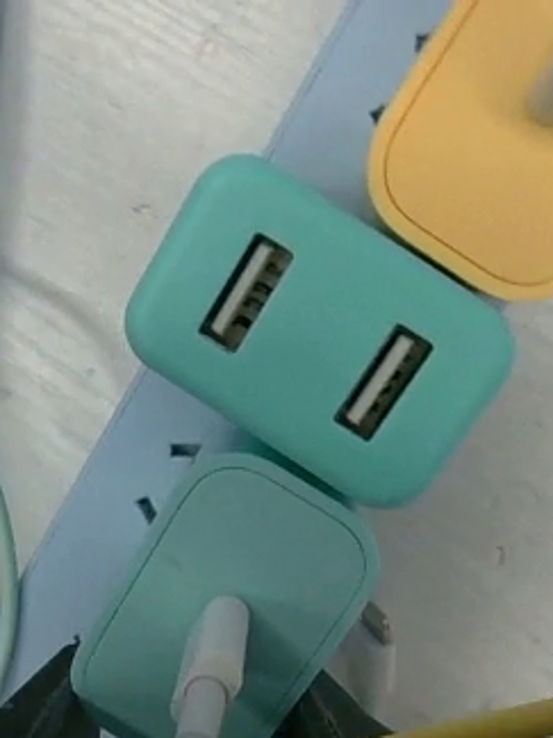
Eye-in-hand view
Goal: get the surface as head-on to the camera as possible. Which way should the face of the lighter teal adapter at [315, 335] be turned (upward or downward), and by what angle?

turn it 3° up

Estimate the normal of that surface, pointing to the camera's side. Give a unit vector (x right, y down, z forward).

[-0.06, 0.08, -1.00]

